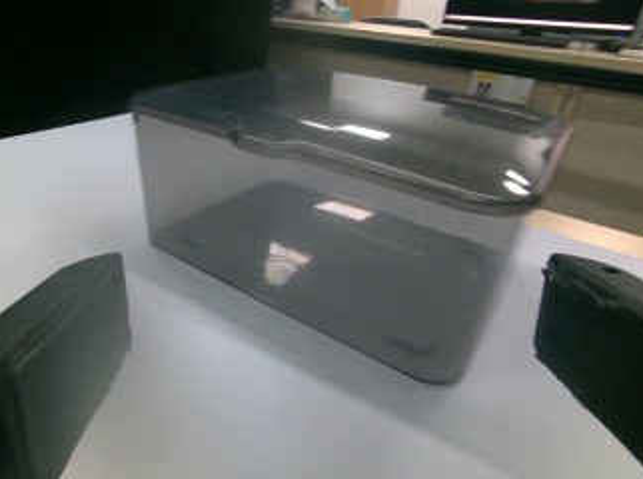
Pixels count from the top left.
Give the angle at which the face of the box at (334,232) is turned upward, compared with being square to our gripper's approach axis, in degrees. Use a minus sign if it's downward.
-10
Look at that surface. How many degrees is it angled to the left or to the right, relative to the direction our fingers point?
36° left
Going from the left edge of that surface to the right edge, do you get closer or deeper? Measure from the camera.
closer
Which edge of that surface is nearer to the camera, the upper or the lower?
upper
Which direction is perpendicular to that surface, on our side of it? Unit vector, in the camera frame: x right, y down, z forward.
x=-0.52, y=0.38, z=-0.76
